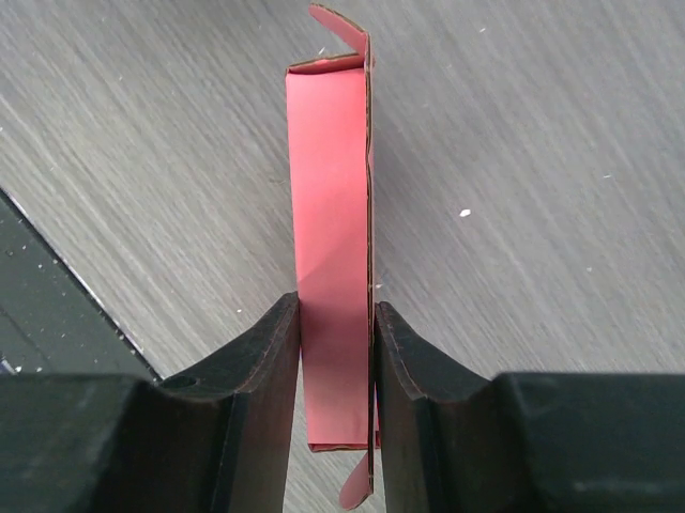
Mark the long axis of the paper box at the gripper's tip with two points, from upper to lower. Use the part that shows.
(325,4) and (341,507)
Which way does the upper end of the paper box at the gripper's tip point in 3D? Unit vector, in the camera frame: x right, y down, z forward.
[-0.03, -0.97, -0.22]
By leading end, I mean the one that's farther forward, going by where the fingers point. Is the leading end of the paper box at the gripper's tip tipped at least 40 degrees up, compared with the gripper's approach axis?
yep
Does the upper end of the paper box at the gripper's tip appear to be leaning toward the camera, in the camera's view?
yep
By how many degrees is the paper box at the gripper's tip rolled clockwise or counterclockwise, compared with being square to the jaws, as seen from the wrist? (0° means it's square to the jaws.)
counterclockwise by 2 degrees
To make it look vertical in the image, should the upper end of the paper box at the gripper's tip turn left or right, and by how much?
turn it right by 2 degrees
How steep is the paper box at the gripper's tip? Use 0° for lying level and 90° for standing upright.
5 degrees
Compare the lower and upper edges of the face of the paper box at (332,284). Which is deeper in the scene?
lower
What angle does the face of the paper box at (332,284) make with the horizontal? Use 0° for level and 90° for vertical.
12 degrees
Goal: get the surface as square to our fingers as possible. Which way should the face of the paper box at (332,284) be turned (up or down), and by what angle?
turn it down by 37 degrees
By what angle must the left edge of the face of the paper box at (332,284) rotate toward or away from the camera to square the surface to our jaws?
turn it toward the camera by 7 degrees
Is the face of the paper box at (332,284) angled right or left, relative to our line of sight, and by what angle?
left by 9 degrees
